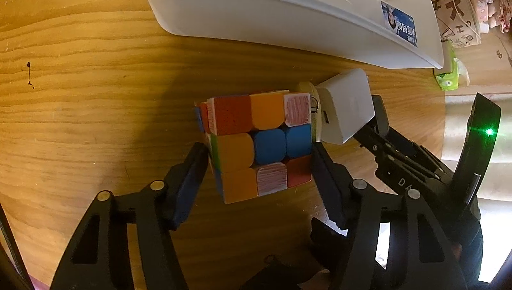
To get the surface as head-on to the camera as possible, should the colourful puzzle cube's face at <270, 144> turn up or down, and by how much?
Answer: Turn it 13° up.
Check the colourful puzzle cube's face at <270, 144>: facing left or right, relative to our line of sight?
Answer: Right.
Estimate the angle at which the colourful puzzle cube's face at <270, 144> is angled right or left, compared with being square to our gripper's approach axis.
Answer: 23° right.
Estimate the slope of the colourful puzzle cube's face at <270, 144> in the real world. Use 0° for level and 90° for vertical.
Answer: 0°.
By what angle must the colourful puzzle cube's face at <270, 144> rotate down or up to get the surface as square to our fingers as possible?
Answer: Turn it 17° down.
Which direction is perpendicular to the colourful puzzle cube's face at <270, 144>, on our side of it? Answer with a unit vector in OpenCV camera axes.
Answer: [0.38, 0.21, -0.90]
